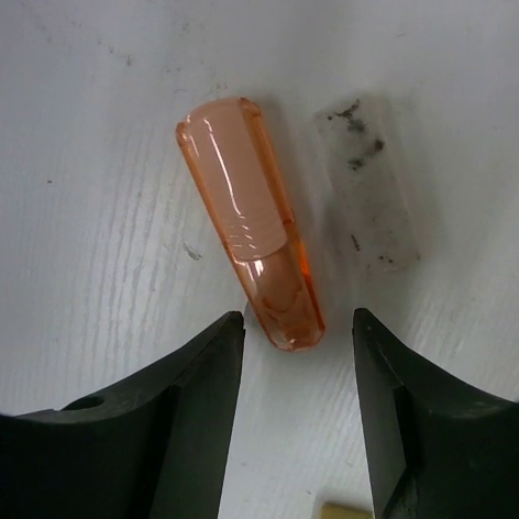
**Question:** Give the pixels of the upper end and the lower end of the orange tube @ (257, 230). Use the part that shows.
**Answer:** (211, 101) and (301, 351)

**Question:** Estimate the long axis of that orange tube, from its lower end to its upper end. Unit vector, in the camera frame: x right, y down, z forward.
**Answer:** (-0.33, -0.92, -0.18)

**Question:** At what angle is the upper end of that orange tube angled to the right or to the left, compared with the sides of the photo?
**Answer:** 20 deg to the left

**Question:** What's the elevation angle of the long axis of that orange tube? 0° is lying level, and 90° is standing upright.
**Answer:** 1 deg

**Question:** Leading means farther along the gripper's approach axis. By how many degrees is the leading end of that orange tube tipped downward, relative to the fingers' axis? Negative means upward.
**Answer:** -54

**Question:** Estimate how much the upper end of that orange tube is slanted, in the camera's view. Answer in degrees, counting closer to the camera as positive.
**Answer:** 7

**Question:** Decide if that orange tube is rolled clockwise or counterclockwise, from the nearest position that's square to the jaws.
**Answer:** Counterclockwise

